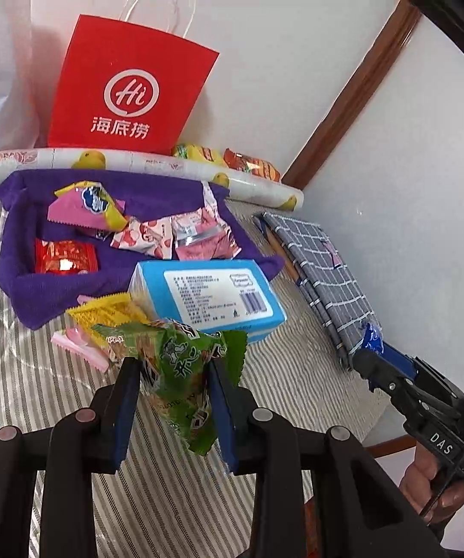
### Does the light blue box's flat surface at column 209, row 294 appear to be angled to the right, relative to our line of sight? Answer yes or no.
yes

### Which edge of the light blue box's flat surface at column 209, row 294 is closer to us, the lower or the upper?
the lower edge

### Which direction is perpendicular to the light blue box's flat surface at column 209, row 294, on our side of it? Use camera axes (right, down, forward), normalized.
x=0.52, y=-0.60, z=-0.61

